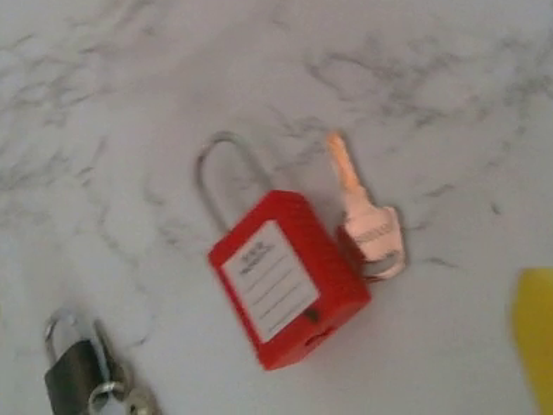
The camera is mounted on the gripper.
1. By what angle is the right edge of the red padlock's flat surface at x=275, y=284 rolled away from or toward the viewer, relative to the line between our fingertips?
toward the viewer by 37 degrees
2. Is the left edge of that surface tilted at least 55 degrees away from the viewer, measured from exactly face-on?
no
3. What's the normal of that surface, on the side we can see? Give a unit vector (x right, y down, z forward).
(-0.57, -0.04, -0.82)
